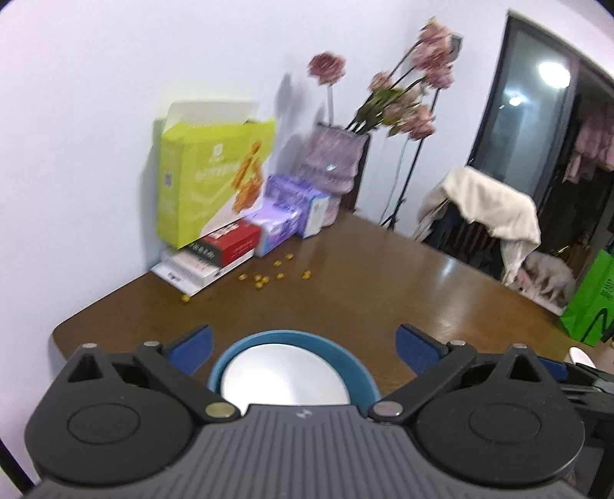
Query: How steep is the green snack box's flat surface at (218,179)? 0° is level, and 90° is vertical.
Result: 89 degrees
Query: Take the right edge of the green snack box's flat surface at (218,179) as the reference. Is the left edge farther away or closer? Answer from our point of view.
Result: closer
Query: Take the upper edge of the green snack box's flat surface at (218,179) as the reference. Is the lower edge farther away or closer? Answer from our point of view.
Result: farther away
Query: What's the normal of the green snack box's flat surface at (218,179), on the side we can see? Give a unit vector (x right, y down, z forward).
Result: x=0.86, y=0.43, z=-0.29
